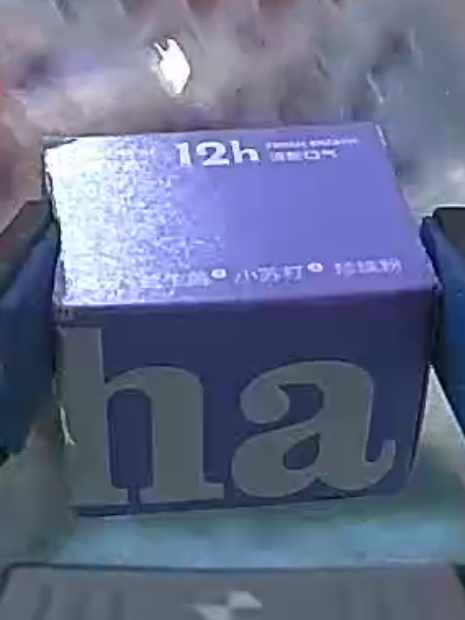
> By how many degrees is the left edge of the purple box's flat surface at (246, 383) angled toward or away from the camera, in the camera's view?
toward the camera by 7°
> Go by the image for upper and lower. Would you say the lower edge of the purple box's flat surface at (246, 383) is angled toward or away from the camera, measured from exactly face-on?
away from the camera
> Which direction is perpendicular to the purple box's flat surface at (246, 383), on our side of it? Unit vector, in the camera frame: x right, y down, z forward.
[0.08, 0.57, -0.81]
